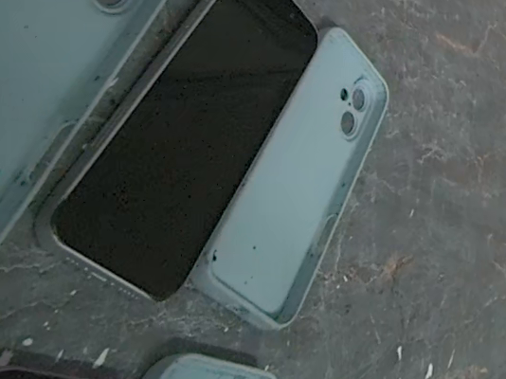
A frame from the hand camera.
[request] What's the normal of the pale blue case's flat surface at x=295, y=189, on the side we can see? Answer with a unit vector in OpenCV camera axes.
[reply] [0.79, 0.00, -0.62]
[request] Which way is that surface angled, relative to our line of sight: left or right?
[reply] Right
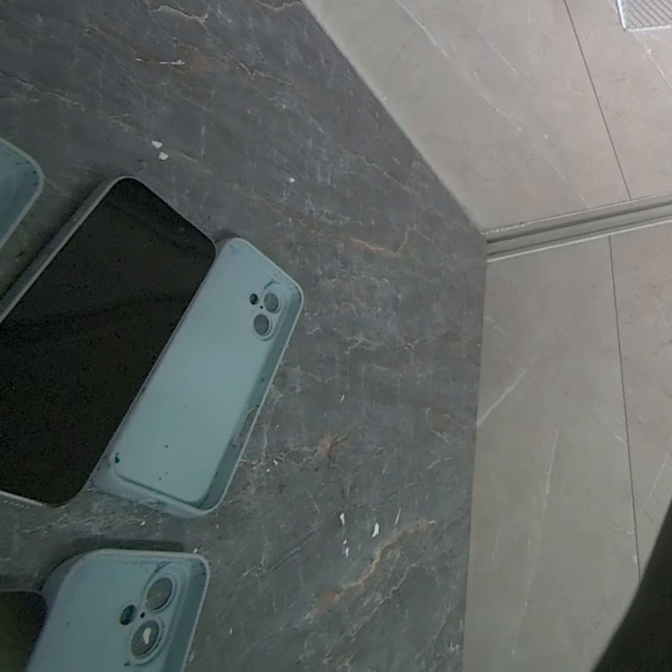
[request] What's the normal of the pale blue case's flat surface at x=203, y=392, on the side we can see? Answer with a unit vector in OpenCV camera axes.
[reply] [0.84, -0.14, -0.52]
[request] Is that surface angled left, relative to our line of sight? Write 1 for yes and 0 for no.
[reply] 0
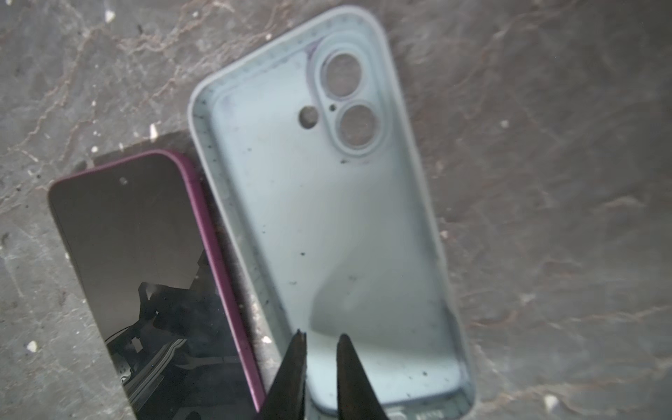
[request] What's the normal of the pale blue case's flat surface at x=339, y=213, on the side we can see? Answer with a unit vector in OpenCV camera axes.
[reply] [-0.08, 0.19, -0.98]
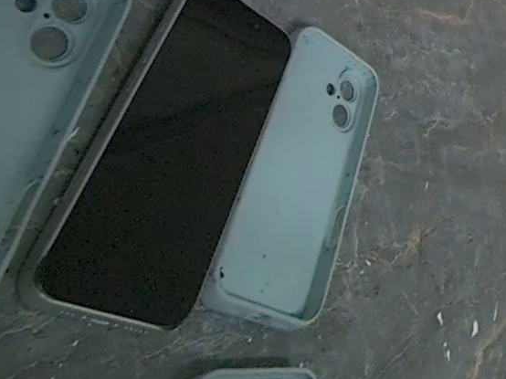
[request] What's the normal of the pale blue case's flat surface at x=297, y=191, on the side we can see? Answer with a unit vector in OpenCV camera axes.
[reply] [0.76, -0.18, -0.63]
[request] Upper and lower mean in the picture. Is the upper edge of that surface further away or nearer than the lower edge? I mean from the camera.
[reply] Further away
